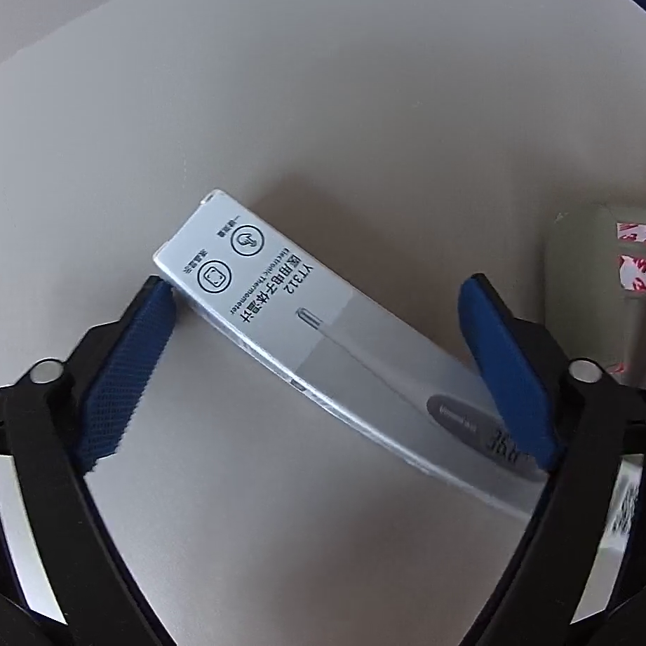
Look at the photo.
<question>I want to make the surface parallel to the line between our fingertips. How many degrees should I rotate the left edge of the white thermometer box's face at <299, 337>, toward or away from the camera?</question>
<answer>Turn it away from the camera by 3°</answer>
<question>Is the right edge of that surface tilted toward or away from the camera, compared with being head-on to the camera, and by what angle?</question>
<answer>Away by 1°</answer>
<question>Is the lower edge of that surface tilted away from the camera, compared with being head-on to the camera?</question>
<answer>No</answer>
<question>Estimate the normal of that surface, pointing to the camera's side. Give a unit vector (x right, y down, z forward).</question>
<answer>[0.07, -0.21, -0.98]</answer>
